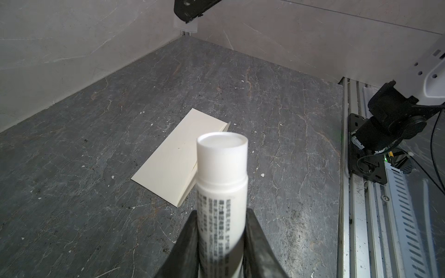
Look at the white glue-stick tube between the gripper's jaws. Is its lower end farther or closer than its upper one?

farther

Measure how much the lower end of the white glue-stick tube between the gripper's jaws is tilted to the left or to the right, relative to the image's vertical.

0 degrees

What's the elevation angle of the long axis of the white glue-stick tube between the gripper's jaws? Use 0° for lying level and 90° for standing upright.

52 degrees

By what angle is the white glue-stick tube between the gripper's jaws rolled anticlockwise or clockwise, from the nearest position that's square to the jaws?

0 degrees

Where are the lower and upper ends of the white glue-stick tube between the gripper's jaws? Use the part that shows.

(221, 277) and (221, 132)

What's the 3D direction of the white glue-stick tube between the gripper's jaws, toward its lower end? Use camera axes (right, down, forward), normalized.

(0.00, 0.97, 0.25)

